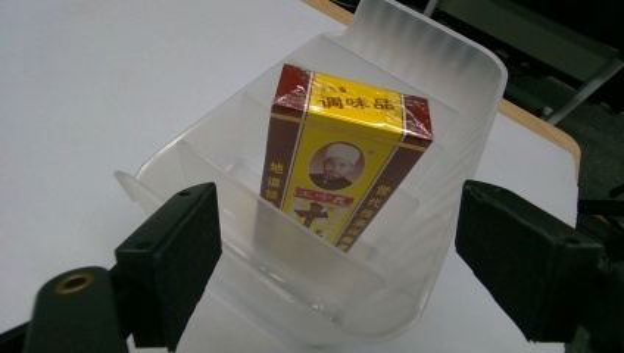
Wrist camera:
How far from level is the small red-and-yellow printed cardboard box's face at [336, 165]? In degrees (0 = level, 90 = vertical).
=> 90 degrees
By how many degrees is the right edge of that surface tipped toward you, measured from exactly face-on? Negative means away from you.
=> 6
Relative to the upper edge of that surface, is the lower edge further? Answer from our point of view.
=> yes
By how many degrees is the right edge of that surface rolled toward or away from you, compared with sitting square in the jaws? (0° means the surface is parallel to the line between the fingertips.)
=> toward by 6 degrees
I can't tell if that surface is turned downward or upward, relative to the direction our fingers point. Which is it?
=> down
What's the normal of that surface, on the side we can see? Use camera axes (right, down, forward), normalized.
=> x=-0.11, y=0.80, z=-0.59
